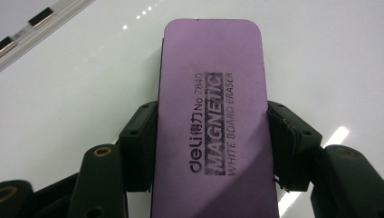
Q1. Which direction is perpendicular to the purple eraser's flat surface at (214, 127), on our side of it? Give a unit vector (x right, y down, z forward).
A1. (0.01, -0.29, -0.96)

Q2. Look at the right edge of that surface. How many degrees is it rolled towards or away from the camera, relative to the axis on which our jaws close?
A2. Away by 1 degree.

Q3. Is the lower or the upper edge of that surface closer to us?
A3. Lower.

